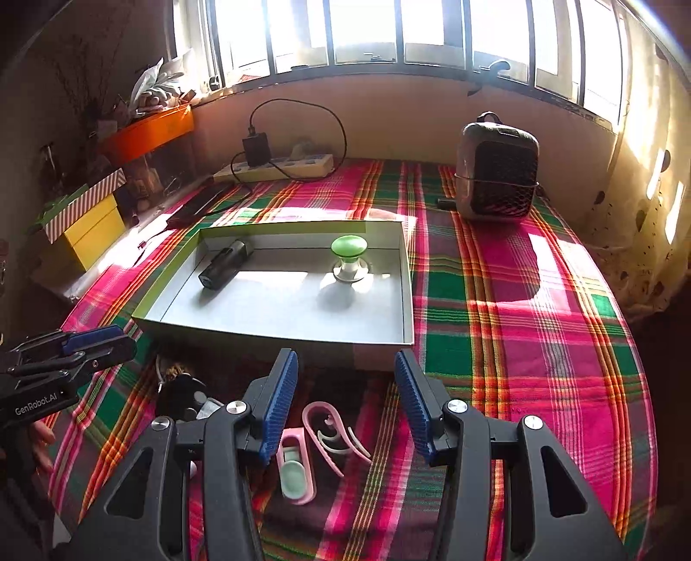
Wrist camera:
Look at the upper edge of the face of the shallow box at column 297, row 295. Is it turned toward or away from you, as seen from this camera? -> Away from me
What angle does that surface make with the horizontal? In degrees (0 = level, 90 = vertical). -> 1 deg
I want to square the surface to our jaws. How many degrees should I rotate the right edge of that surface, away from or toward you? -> Turn it 5 deg away from me
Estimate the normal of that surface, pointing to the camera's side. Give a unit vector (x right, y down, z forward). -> x=-0.07, y=-0.72, z=-0.69
